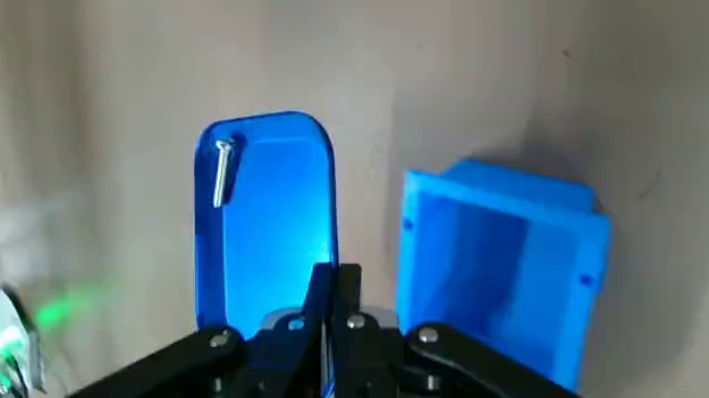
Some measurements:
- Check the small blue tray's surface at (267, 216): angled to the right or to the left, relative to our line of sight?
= to the left
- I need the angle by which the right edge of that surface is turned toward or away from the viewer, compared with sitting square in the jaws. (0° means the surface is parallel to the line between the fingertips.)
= toward the viewer by 13°
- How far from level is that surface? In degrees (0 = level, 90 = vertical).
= 23°
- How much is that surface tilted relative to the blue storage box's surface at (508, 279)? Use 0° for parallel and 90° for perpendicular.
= 24°
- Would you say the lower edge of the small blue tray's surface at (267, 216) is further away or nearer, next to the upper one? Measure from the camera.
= further away
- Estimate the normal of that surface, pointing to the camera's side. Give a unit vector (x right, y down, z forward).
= x=-0.25, y=0.13, z=-0.96
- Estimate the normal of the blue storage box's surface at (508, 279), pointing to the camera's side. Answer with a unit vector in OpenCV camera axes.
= x=-0.55, y=0.33, z=-0.77
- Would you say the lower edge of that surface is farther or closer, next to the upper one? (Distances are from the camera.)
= farther
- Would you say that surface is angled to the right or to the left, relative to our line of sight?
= to the left
